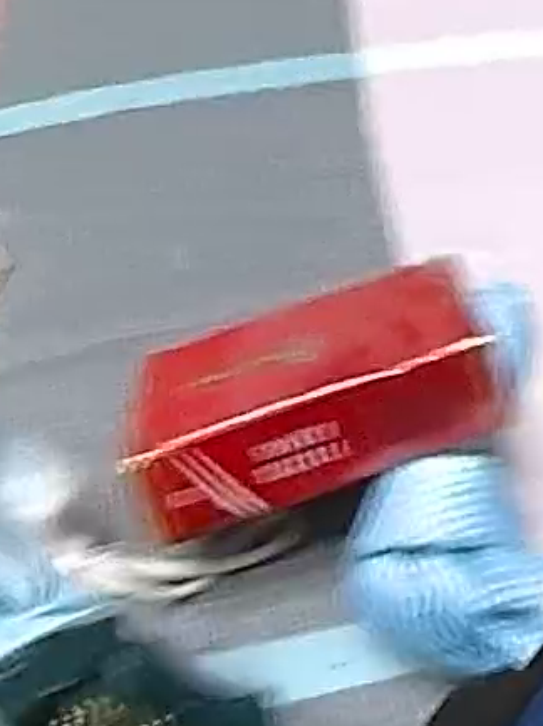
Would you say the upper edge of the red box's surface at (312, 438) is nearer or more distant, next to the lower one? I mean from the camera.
nearer

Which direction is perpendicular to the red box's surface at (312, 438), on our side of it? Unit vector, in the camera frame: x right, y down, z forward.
(0.01, 0.36, -0.93)

